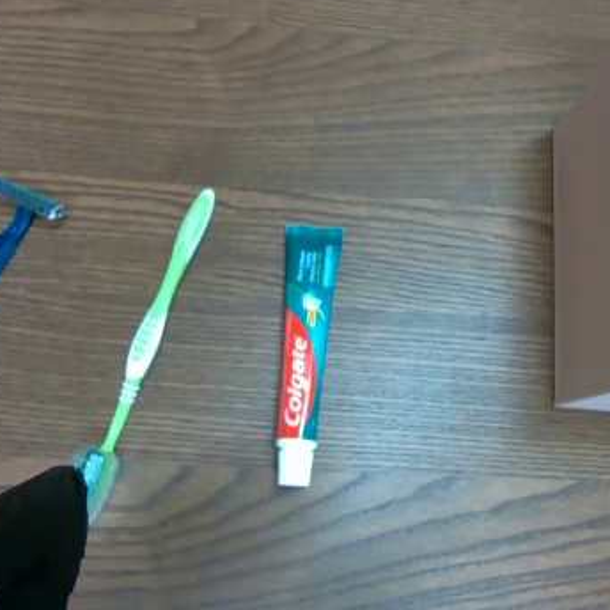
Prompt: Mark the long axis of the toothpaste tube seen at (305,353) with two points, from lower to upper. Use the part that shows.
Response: (291,485) and (318,227)

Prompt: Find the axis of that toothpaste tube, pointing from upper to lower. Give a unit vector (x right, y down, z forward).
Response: (-0.10, 0.96, -0.25)

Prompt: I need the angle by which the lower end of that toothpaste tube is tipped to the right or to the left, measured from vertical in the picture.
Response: 6° left

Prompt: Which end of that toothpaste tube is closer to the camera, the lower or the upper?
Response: lower

